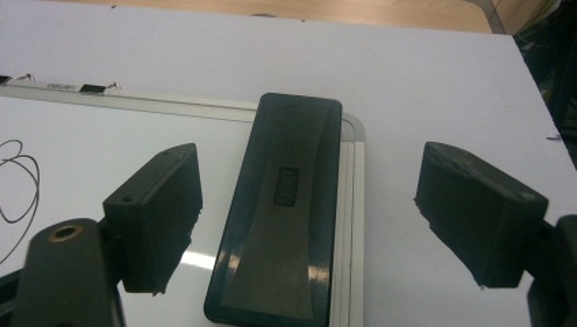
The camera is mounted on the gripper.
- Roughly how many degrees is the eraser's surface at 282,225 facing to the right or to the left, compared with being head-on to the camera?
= Left by 2 deg.
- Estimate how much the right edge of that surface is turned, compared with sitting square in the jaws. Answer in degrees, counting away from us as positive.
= -1
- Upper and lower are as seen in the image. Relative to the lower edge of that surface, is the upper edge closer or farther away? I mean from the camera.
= Farther away.
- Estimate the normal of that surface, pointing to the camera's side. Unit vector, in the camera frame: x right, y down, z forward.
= x=-0.01, y=-0.56, z=-0.83
